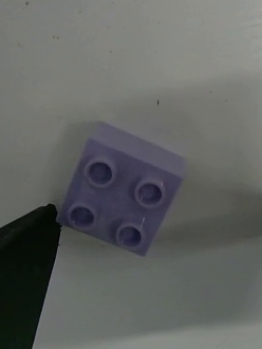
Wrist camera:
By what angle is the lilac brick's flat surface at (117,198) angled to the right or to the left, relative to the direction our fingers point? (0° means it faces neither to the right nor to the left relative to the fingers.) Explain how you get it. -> Normal (right, down, forward): x=-0.12, y=0.31, z=-0.94
Fingers: x=0.08, y=-0.78, z=0.62
Result: 0 degrees.
